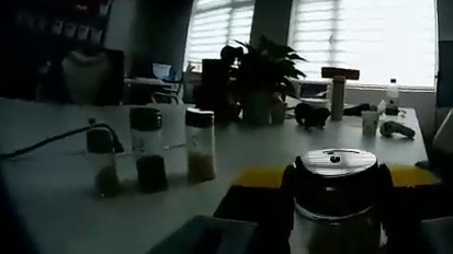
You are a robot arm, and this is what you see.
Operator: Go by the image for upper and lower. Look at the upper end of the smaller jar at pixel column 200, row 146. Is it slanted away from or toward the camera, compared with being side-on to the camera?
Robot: Toward.
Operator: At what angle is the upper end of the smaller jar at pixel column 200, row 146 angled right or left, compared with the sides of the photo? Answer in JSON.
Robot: {"direction": "left", "degrees": 1}
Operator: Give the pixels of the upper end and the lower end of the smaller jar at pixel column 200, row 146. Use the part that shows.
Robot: column 200, row 110 and column 202, row 182
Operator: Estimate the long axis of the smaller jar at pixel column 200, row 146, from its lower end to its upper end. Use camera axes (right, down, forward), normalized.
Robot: x=0.07, y=-0.97, z=-0.24
